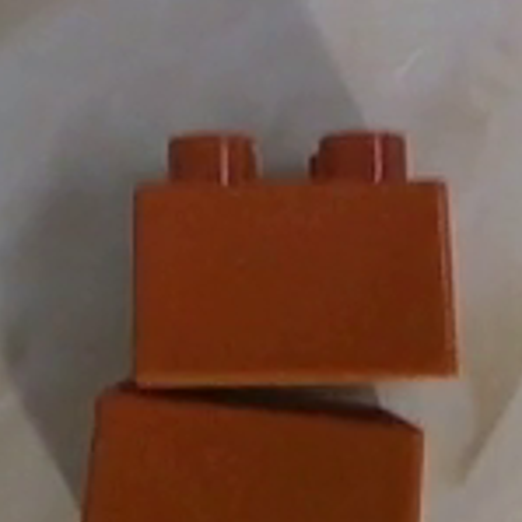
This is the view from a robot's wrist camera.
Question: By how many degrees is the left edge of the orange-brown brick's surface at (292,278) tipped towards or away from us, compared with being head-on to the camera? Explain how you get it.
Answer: Normal (right, down, forward): x=0.02, y=-0.05, z=-1.00
Result: 2° towards us.

